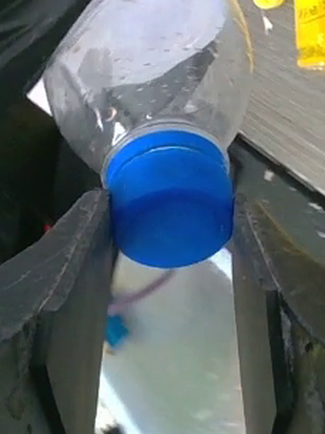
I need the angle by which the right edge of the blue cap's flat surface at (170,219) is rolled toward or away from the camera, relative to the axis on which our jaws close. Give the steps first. Normal (right, down, forward): (0.01, 0.59, -0.81)
Line between the fingertips: (1.00, 0.01, -0.03)
Result: 3° away from the camera
